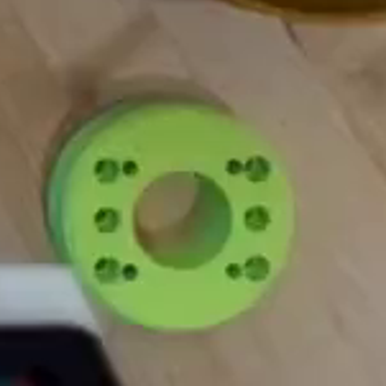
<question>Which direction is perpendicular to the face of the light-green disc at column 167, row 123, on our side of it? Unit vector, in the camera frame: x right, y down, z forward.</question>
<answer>(0.48, 0.26, -0.83)</answer>
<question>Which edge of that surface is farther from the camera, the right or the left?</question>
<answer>Right.</answer>
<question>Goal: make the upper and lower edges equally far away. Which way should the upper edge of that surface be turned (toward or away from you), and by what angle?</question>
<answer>Turn it away from me by 13 degrees.</answer>
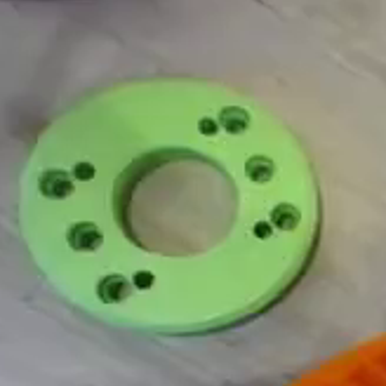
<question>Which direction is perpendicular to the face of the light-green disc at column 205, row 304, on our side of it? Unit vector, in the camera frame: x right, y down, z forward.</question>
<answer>(-0.10, -0.20, -0.97)</answer>
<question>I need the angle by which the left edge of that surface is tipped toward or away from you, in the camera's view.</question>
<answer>Away by 5 degrees.</answer>
